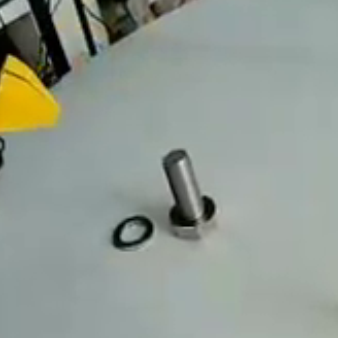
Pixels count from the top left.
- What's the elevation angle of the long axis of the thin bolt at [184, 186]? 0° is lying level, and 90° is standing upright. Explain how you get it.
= Ends: lower [196, 222]; upper [172, 151]
Axis, upper to lower (right, down, forward): (0.28, 0.81, 0.52)
Up: (-0.27, -0.77, -0.57)
Result: 86°
